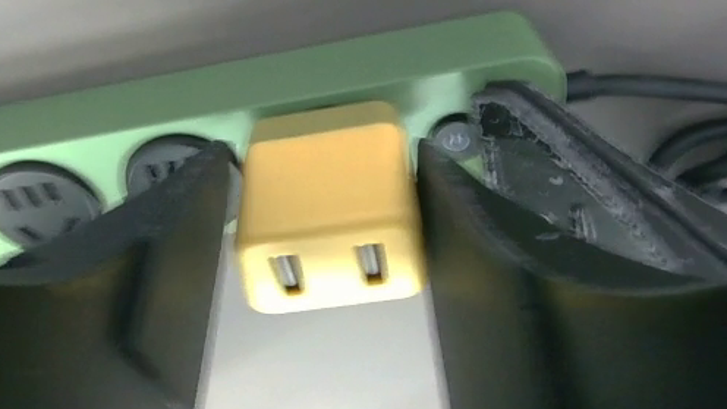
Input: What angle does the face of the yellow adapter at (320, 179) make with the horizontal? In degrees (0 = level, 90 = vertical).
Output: 85°
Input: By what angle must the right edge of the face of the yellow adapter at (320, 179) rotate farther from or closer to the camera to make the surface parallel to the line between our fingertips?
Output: turn it 8° farther from the camera
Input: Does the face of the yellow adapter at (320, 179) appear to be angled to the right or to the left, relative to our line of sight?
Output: to the left
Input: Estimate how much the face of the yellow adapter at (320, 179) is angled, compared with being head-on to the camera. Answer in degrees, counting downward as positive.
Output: -42
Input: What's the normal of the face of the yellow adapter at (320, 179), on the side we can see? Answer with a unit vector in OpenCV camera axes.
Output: (-0.10, -0.64, -0.77)
